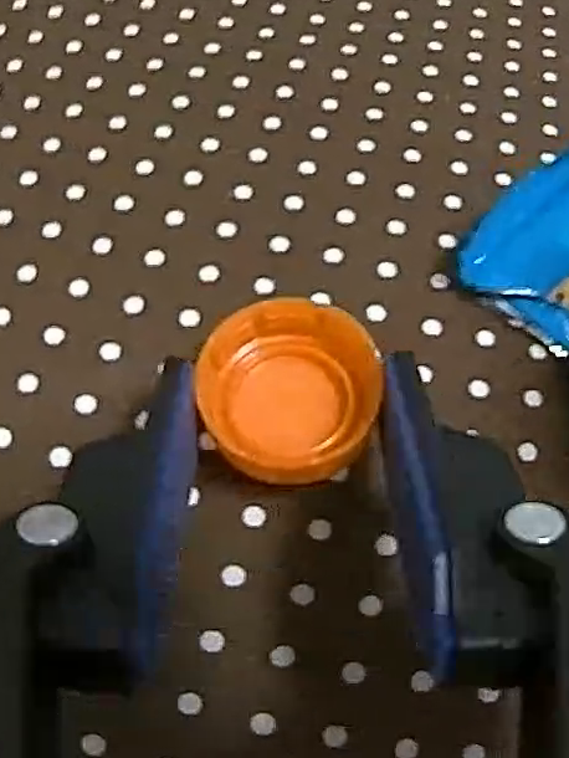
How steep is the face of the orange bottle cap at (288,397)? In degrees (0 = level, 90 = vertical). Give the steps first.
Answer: Normal (right, down, forward): (0.06, -0.13, -0.99)
Up: (0.11, -0.45, -0.88)
Result: 20 degrees
